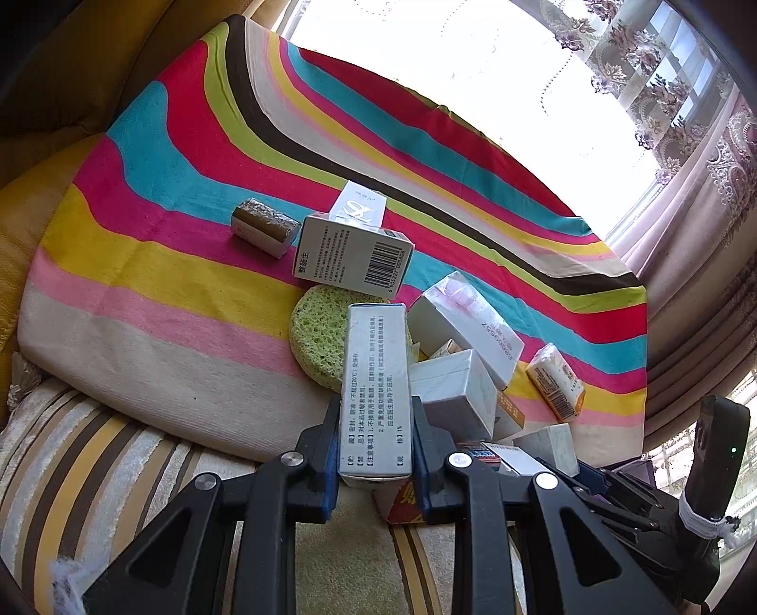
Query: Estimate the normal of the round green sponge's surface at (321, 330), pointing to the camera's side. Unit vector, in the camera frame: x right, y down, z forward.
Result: [0.44, -0.62, -0.65]
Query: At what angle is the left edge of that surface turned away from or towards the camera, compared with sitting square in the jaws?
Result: 25 deg towards the camera.
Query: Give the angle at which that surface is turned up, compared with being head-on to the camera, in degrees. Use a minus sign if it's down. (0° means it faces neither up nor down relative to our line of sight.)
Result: 37
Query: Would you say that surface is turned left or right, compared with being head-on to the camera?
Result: Right.
